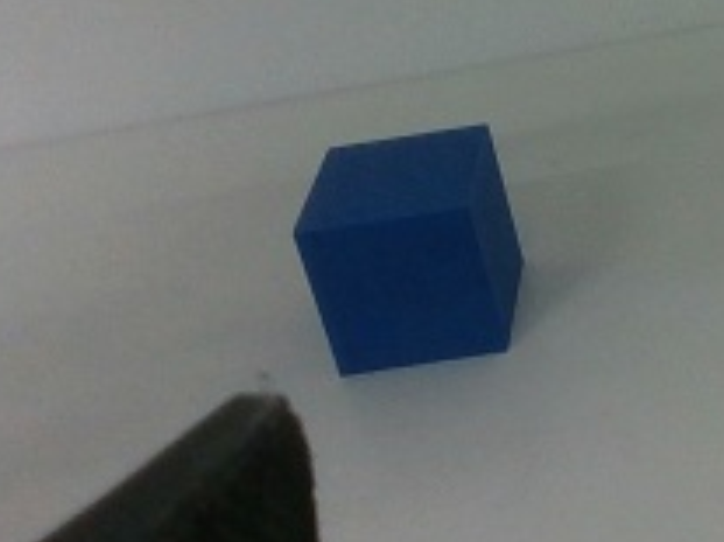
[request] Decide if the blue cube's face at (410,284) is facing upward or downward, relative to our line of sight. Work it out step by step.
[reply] Normal (right, down, forward): [-0.10, 0.61, -0.79]
Result: Down.
